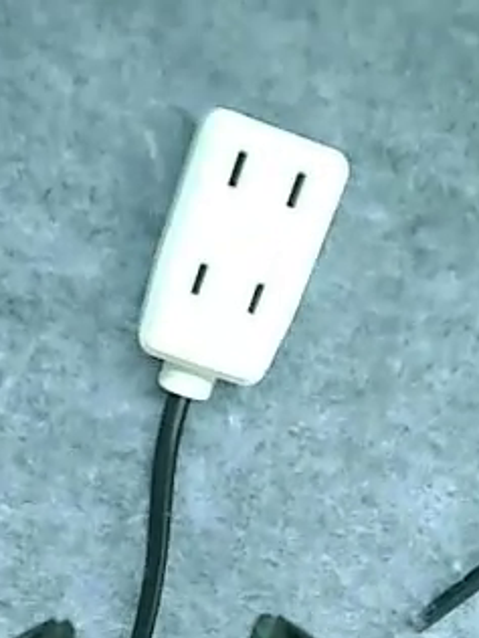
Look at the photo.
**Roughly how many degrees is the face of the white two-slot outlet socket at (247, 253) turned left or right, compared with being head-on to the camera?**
7° right.

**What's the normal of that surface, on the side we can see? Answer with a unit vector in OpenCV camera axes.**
x=0.11, y=0.18, z=-0.98

